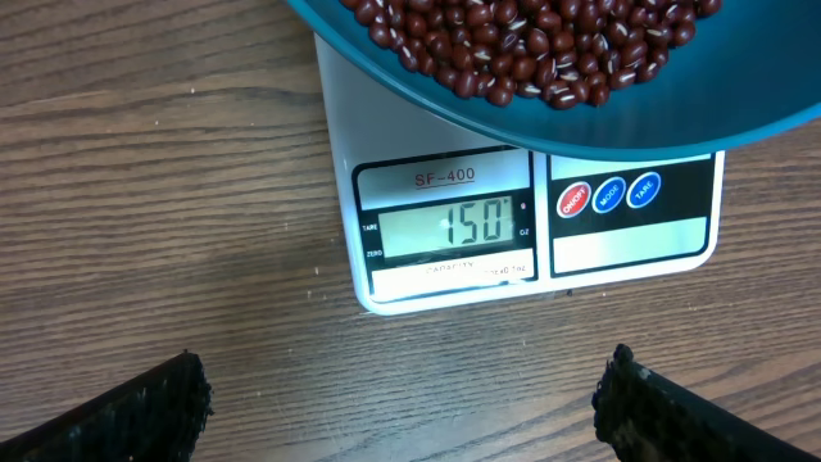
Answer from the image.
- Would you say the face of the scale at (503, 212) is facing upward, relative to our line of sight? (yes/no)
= No.
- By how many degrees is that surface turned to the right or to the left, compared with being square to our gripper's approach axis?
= Right by 4°.
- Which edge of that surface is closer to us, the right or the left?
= Left.
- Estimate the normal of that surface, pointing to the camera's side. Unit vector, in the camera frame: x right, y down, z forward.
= [0.07, 0.24, -0.97]
